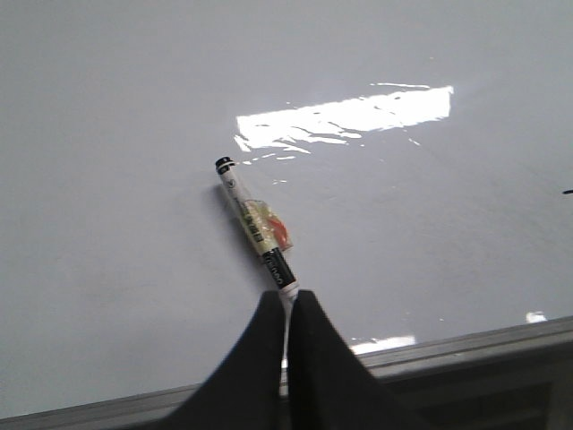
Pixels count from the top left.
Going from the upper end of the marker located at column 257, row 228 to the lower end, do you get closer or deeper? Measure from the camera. Closer
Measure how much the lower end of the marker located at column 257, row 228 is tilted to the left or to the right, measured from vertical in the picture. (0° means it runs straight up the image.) 29 deg right
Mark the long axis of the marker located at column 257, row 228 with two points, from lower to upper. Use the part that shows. column 295, row 299 and column 219, row 159
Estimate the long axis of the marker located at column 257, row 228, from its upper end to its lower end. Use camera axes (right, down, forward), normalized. [0.48, 0.86, -0.15]
